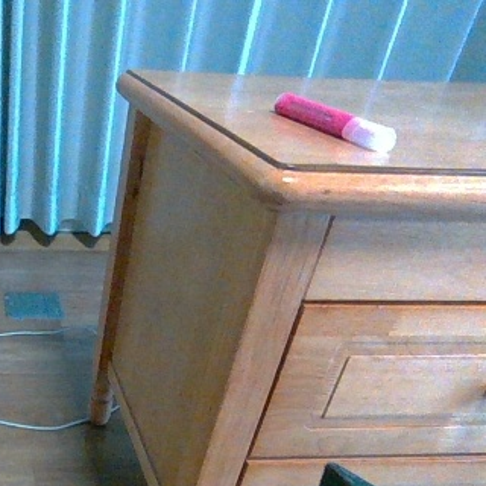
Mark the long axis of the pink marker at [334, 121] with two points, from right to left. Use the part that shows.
[394, 144] and [276, 100]
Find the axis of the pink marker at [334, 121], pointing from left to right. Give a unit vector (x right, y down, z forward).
[0.45, 0.40, -0.80]
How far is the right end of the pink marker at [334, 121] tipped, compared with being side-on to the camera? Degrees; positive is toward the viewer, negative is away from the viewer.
53
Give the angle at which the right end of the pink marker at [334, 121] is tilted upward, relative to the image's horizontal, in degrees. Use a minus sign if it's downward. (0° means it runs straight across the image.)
-21
